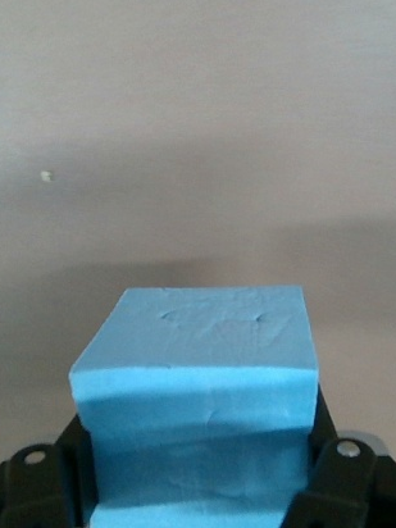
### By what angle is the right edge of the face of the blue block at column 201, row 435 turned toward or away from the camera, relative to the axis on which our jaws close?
Toward the camera by 2°

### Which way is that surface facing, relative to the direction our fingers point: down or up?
Down

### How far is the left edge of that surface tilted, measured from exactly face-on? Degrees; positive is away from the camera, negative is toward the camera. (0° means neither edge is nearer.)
6

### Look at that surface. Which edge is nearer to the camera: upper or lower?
The upper edge

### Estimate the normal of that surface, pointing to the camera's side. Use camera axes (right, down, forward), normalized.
x=-0.10, y=0.34, z=-0.93

